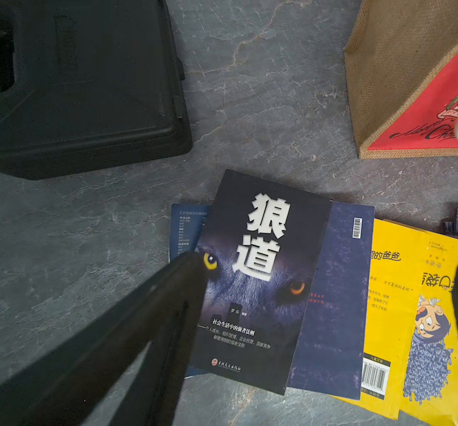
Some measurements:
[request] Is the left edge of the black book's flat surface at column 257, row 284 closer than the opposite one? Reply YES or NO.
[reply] NO
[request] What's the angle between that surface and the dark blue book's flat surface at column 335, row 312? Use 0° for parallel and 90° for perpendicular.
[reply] 1°
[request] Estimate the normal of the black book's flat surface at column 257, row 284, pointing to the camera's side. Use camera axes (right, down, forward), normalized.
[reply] [-0.25, -0.21, -0.94]
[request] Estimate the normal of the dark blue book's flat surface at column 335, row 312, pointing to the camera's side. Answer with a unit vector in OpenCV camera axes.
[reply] [-0.26, -0.22, -0.94]
